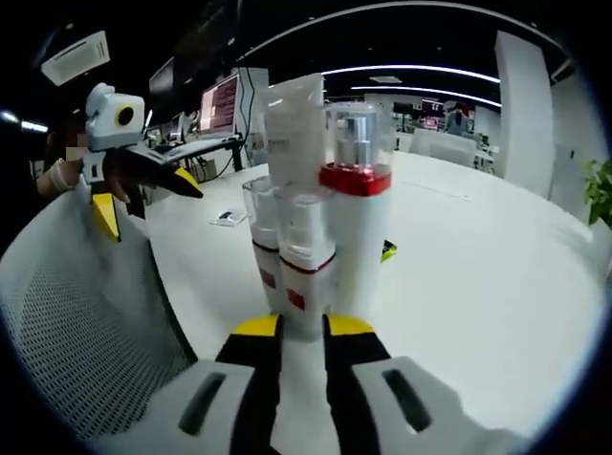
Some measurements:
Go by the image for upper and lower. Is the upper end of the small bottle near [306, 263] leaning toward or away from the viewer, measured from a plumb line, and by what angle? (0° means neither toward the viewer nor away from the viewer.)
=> Away from the viewer by 5°
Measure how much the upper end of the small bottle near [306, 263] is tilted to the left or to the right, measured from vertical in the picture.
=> 0°
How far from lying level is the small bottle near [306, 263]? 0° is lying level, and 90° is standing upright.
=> 84°
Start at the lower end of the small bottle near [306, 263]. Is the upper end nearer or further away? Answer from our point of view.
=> Nearer
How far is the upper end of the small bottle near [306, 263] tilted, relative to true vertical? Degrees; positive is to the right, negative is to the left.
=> 4
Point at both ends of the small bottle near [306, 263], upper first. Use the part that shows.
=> [306, 184] and [306, 340]
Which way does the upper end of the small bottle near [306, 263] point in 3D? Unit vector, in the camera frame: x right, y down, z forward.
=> x=0.00, y=-0.90, z=-0.43
